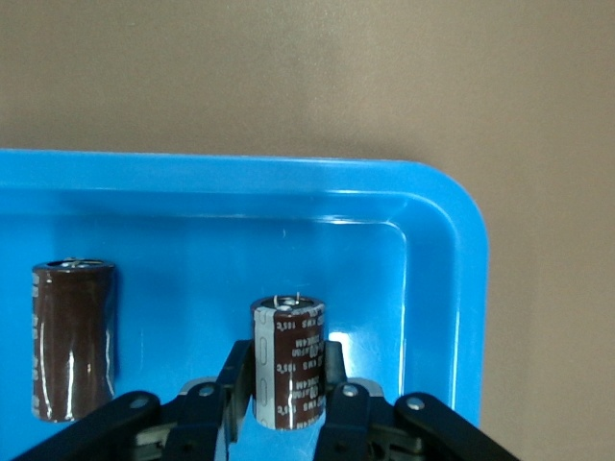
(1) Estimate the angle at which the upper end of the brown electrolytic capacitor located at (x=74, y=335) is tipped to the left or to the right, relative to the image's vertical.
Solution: to the right by 4 deg
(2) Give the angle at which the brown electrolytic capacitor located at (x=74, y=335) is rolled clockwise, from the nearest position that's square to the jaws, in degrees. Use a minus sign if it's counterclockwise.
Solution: 5
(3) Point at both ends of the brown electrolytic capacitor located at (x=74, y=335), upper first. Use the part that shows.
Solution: (x=78, y=258) and (x=68, y=420)
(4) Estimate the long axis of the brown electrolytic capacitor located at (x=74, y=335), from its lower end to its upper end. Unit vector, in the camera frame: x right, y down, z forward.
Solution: x=0.07, y=-1.00, z=0.00
